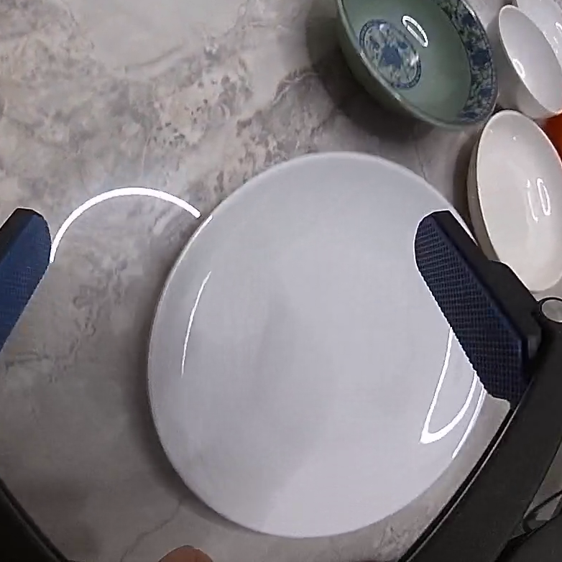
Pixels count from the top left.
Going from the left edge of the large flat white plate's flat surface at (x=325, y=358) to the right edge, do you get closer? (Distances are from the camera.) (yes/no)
no
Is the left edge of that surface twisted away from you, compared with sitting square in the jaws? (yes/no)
no
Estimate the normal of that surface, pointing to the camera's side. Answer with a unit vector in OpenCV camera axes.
[0.45, -0.05, -0.89]
